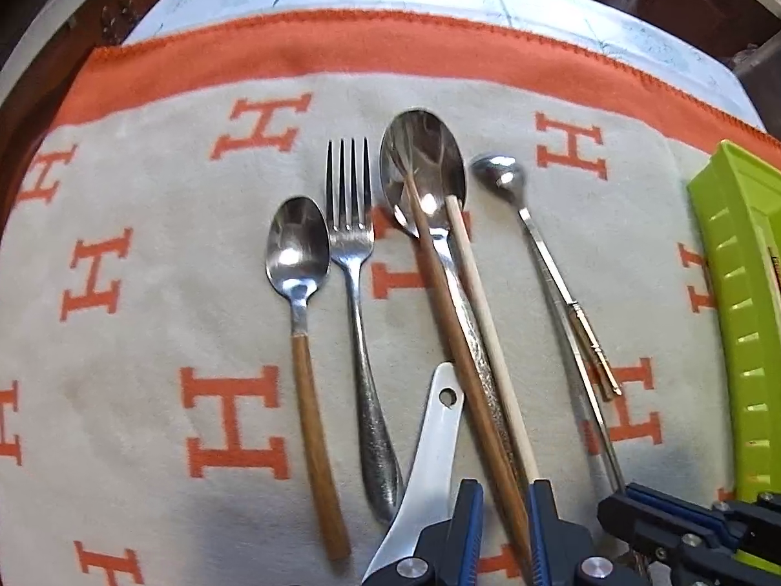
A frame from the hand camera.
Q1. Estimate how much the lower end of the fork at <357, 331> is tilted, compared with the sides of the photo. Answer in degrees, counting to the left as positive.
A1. -7

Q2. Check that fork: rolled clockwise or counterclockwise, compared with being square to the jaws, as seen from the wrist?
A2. Counterclockwise

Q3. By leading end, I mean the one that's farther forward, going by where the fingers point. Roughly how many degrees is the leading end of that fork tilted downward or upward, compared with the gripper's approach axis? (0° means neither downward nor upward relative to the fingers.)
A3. Upward by 71 degrees

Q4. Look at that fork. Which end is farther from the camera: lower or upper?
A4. The upper end

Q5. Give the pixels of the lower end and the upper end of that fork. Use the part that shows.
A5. <392, 521> and <345, 139>

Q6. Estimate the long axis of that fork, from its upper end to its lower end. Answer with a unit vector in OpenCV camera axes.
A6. (0.13, 0.94, -0.32)

